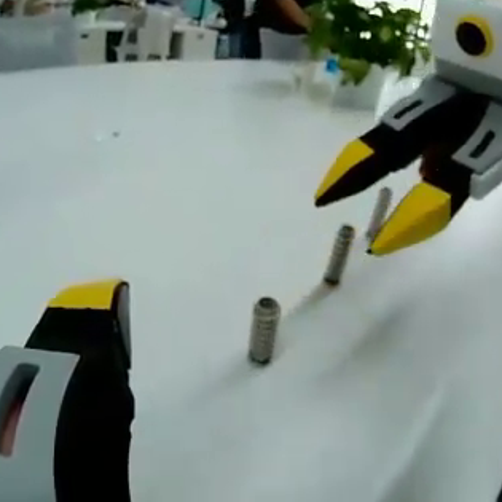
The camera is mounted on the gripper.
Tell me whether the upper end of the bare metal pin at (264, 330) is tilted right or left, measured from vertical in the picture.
right
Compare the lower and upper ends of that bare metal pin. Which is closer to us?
upper
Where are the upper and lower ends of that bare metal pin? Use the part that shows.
(269, 297) and (259, 363)
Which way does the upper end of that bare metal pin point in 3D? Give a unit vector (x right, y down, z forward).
(0.11, -0.79, -0.61)
